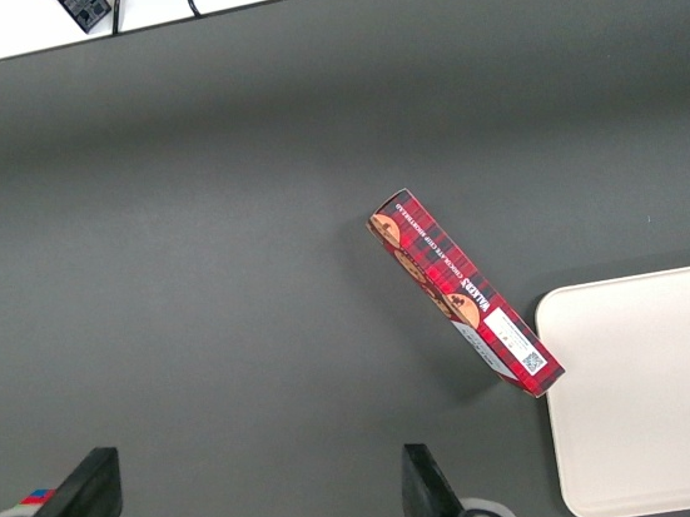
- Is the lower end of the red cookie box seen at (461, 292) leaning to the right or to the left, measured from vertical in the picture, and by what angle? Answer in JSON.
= {"direction": "right", "degrees": 40}
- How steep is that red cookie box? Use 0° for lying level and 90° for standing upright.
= 4°
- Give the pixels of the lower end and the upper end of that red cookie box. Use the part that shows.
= (545, 393) and (385, 201)
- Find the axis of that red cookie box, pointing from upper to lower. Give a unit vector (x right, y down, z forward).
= x=0.63, y=0.77, z=-0.06
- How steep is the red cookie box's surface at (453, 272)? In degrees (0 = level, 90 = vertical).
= 7°
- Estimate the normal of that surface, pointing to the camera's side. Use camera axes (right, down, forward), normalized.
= x=-0.04, y=-0.04, z=-1.00
